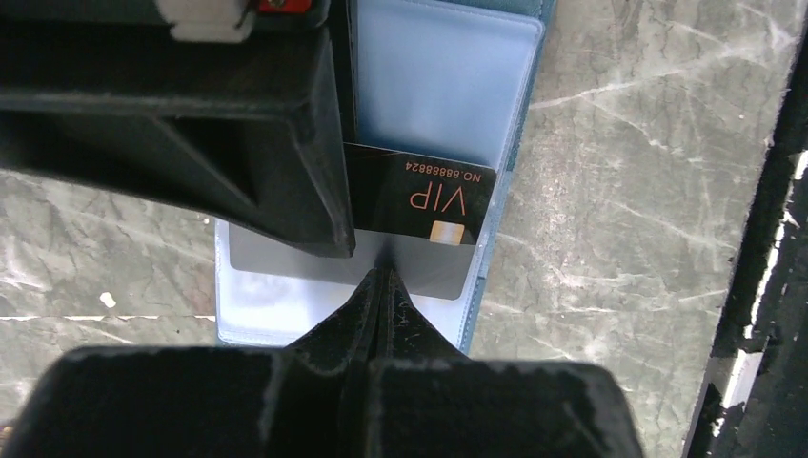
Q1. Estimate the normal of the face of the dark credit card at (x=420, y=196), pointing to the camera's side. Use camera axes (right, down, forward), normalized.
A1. (-0.02, 0.36, -0.93)

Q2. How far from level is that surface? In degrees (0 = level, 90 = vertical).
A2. 1°

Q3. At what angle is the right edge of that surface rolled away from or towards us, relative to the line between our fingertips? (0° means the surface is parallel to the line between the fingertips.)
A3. Towards by 1°

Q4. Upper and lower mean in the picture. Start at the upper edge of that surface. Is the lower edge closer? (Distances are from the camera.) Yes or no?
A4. No

